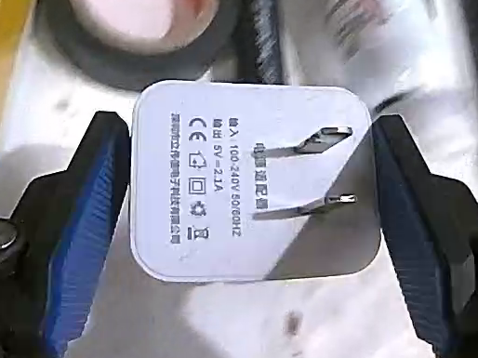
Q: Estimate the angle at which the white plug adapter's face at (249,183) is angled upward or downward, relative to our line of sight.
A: Upward by 3 degrees
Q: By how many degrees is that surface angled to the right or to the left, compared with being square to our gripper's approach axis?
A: To the right by 12 degrees
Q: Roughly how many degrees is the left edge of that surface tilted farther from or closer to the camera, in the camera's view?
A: Closer to the camera by 11 degrees
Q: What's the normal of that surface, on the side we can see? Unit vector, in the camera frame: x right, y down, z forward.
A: x=0.17, y=-0.07, z=-0.98
